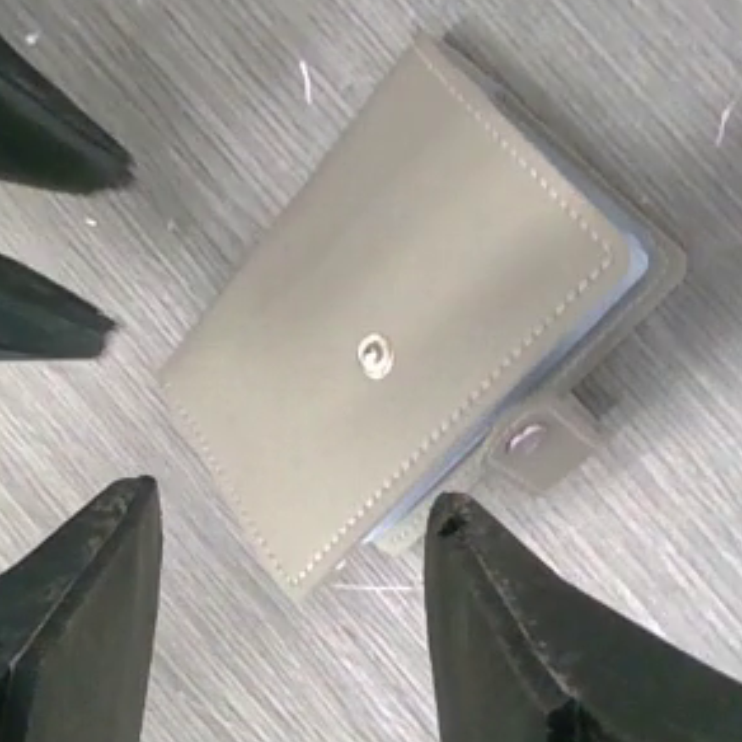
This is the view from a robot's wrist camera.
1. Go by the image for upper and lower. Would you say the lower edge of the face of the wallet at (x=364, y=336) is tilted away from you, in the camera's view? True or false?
False
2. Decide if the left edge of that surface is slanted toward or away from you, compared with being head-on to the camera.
Away from me
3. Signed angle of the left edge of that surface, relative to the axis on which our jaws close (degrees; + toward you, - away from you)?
-41
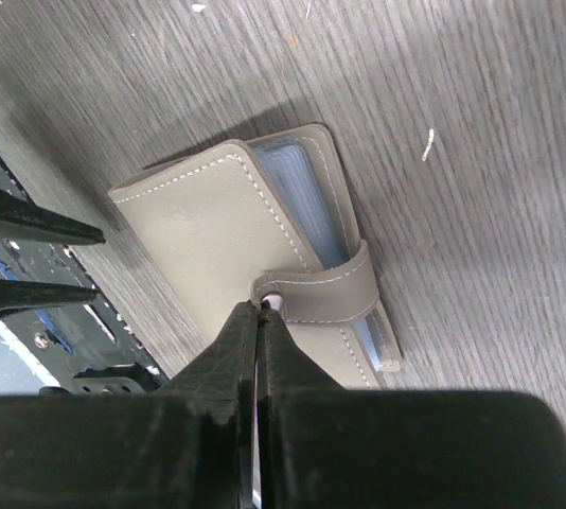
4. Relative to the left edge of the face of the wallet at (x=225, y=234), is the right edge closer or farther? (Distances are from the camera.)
Closer
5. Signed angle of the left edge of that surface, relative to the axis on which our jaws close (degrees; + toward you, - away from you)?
-22
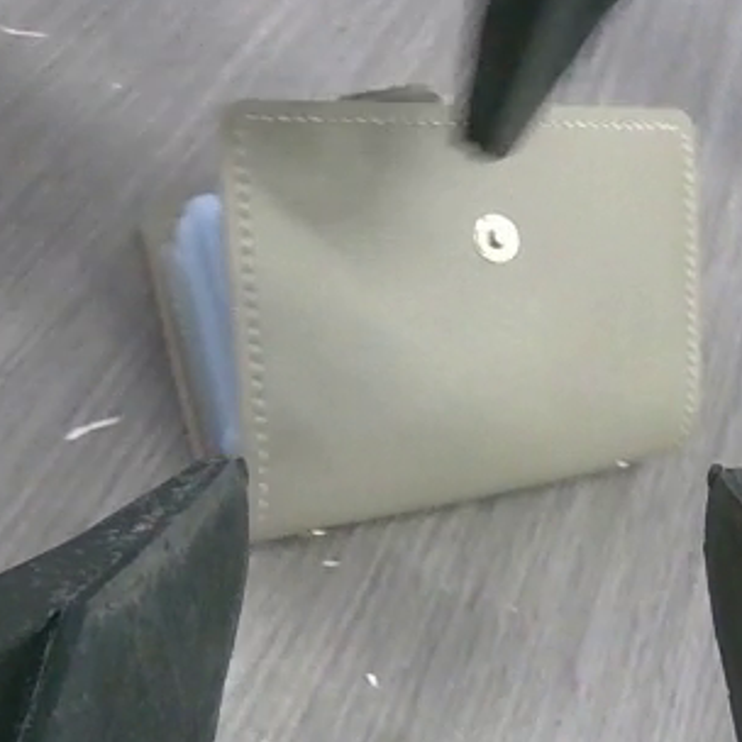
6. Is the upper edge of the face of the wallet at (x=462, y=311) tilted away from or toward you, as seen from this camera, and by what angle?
Toward me by 6°
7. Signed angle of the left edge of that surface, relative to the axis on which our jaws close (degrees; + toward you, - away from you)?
30
